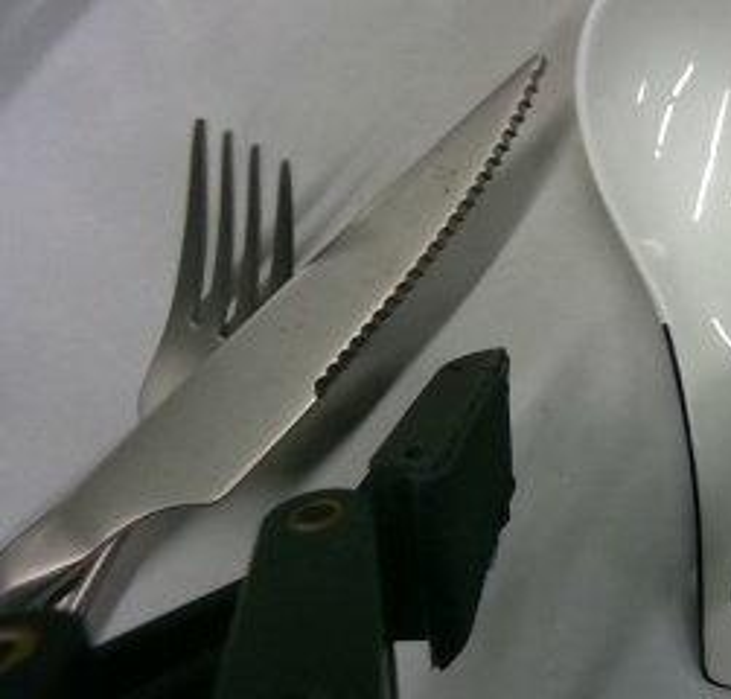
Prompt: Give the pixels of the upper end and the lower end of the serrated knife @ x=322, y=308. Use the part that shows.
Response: x=554, y=73 and x=16, y=617

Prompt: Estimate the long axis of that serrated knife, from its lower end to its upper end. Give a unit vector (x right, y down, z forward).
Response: x=0.66, y=-0.73, z=-0.19

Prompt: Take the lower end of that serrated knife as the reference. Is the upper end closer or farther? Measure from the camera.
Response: closer

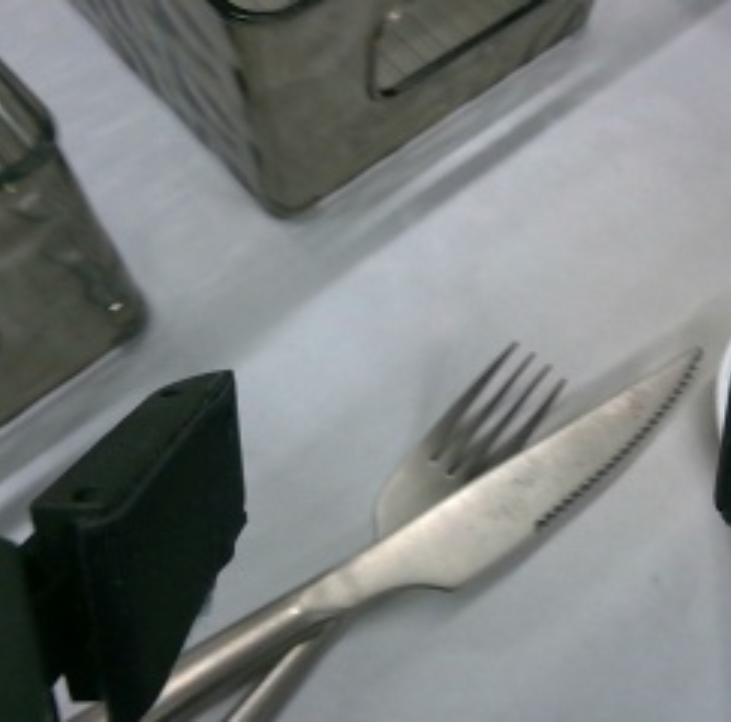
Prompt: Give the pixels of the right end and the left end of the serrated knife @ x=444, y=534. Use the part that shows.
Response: x=717, y=376 and x=142, y=708

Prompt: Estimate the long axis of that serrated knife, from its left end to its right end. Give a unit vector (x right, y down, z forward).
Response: x=0.89, y=-0.45, z=0.10

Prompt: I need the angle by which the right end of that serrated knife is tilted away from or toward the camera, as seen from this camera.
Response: 6 degrees away from the camera

